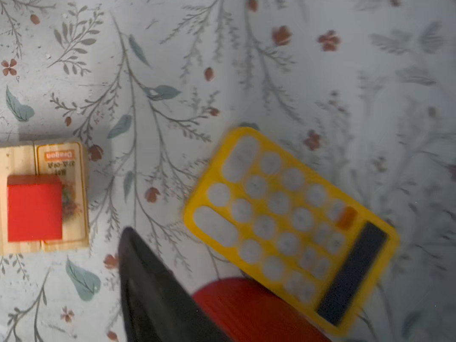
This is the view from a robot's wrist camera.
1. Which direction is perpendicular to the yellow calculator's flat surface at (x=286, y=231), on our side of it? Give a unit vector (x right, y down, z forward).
(0.55, 0.20, -0.81)
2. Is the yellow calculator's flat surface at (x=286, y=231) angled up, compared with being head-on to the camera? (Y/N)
N
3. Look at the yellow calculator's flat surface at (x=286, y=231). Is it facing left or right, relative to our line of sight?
Right
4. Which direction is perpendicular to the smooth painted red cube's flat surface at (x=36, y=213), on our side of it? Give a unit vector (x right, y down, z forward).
(0.60, 0.23, -0.76)
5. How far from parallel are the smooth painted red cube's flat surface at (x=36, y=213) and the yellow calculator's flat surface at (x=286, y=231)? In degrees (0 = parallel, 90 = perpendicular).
4 deg
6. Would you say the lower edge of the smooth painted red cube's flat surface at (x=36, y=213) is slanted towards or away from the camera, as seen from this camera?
Away from the camera
